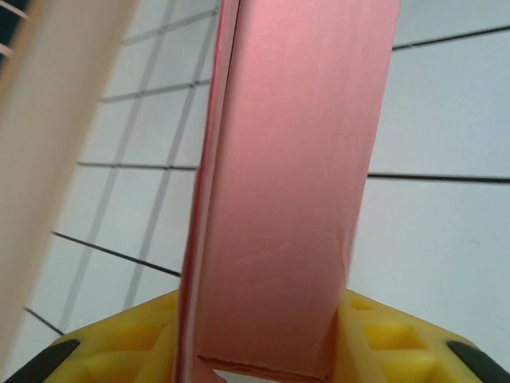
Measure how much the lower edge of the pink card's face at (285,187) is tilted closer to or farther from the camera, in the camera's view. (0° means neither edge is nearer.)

closer to the camera by 1°

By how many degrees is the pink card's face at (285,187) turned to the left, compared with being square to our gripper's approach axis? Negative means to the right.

-14

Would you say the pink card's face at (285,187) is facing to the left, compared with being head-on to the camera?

no

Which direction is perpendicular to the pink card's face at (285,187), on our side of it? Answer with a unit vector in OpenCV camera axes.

x=0.21, y=-0.01, z=-0.98

